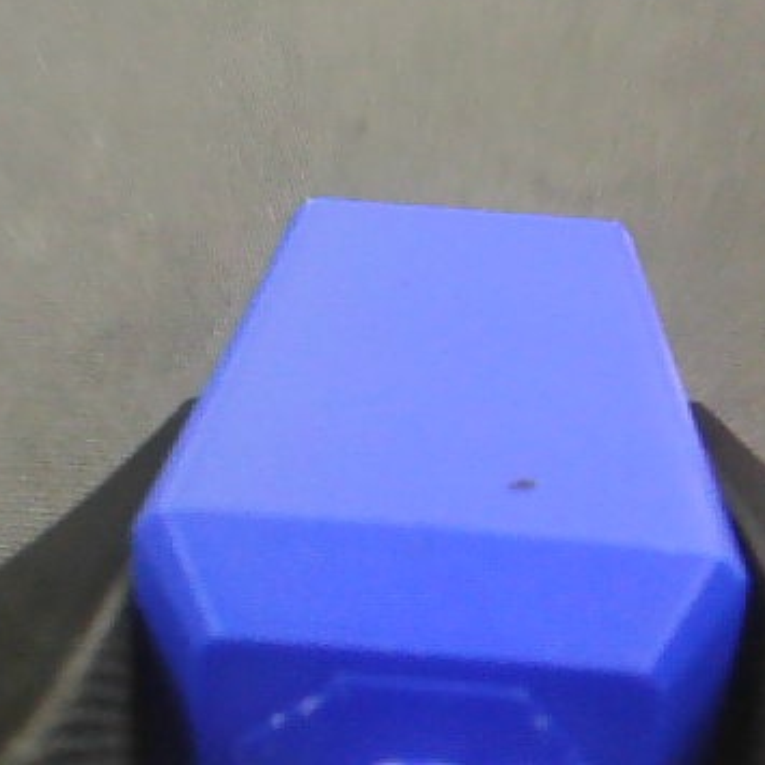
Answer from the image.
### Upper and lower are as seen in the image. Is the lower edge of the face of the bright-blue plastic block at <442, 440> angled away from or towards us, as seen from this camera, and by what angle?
54° towards

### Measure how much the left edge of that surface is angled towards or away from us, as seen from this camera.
4° towards

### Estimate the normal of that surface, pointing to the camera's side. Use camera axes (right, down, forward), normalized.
(0.02, -0.83, -0.55)

